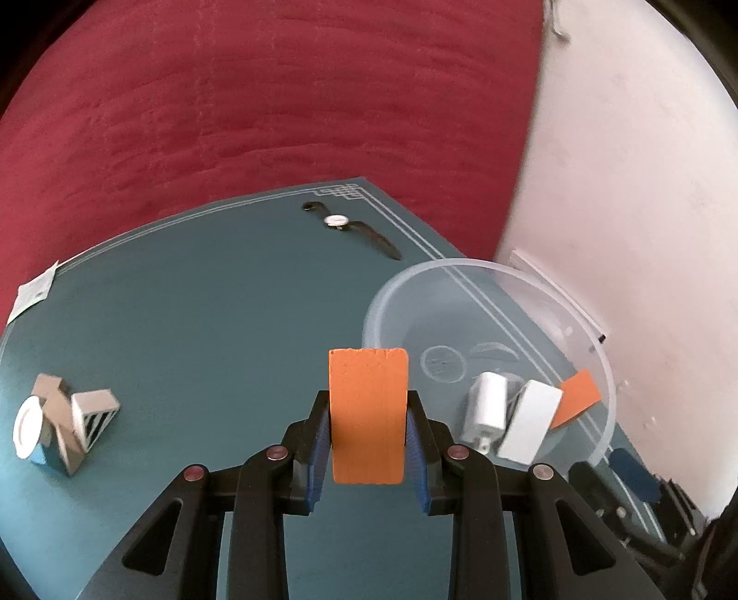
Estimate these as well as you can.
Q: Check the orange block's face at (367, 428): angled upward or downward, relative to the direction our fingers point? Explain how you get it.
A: Normal (right, down, forward): (-0.01, 0.01, -1.00)
Fingers: (0.00, -0.18, 0.98)
Result: upward
